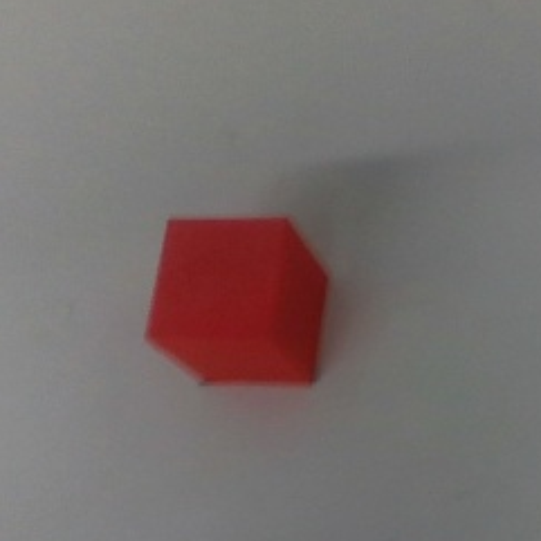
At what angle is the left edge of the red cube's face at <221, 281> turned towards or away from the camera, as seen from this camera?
21° away
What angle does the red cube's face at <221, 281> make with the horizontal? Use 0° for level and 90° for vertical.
7°
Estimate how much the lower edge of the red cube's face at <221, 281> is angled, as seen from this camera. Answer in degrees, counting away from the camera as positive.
-19
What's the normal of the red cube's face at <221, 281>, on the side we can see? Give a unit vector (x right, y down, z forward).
[-0.30, -0.31, -0.90]
